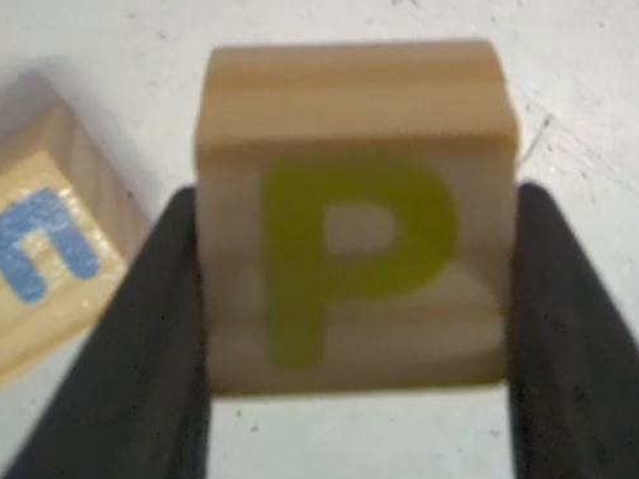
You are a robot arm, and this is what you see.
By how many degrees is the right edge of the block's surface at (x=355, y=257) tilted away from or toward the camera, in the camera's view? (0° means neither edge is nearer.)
away by 5 degrees

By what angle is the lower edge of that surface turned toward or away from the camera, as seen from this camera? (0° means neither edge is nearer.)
away by 44 degrees

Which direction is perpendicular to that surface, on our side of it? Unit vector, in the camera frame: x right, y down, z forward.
[0.03, 0.69, -0.73]

